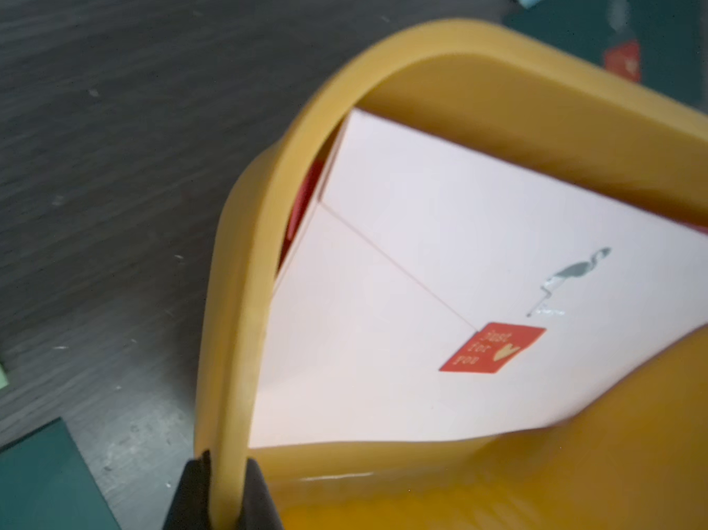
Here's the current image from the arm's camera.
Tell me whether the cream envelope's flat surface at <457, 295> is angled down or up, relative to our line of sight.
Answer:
Down.
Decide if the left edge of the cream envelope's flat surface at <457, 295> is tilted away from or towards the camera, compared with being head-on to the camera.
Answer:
Towards.
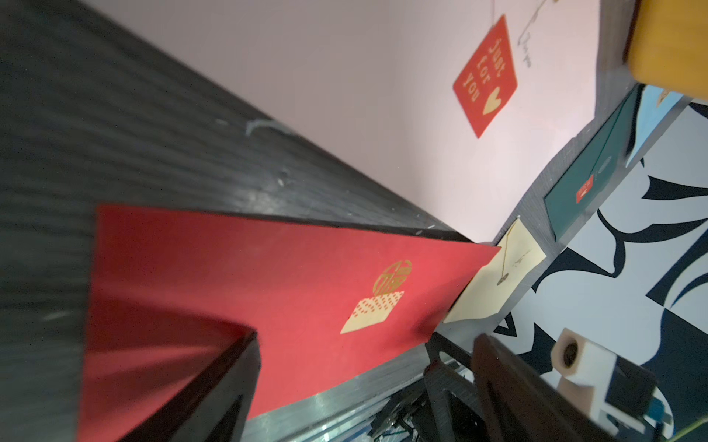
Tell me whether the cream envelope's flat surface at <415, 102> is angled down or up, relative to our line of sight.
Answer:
Down.
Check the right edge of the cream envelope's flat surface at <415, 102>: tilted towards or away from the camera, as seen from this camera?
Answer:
Away.
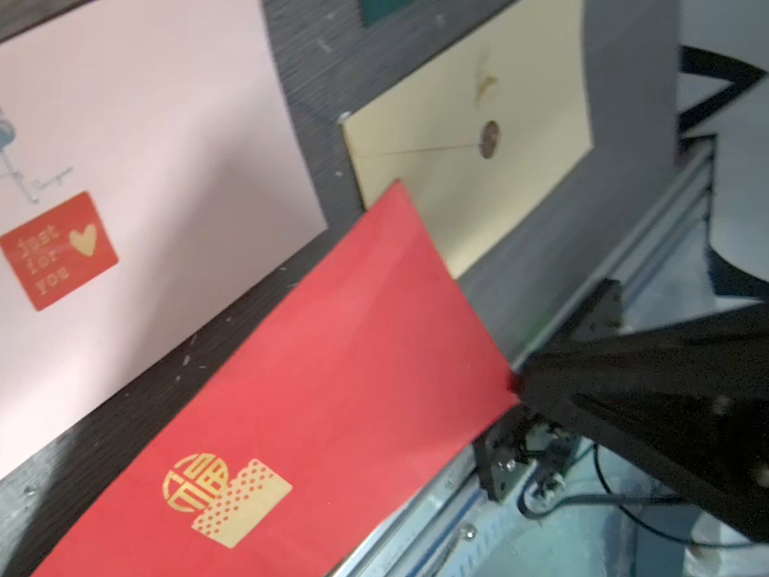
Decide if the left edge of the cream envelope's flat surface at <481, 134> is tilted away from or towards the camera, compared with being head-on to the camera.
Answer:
Towards.
